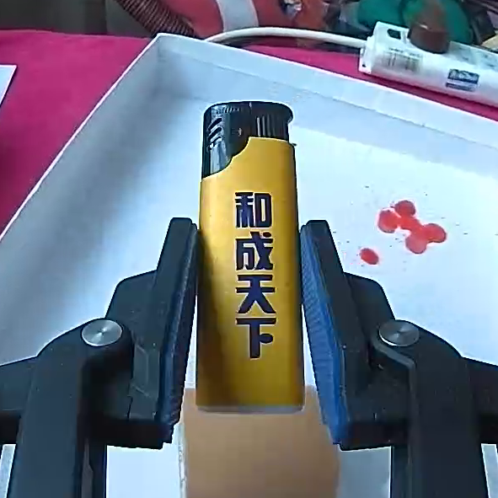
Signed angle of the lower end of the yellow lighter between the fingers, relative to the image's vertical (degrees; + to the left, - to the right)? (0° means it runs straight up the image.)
-2

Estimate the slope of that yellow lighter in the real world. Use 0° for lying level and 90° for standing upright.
20°

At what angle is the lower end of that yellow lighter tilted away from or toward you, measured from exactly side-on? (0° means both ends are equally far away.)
Toward by 16°

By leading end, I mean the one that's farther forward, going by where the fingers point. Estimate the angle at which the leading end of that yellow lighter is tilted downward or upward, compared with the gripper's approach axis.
Up by 44°

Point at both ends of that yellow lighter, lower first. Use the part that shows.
(254,412) and (242,102)

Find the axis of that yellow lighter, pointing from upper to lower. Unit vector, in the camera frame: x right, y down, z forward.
(0.04, 0.96, -0.27)

